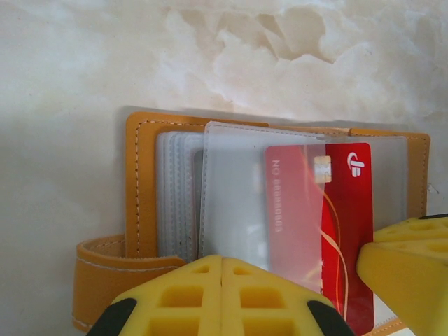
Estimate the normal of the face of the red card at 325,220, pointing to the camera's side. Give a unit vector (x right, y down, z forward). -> [0.41, -0.01, -0.91]
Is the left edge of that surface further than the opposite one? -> nope
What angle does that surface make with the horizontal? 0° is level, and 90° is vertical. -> 3 deg
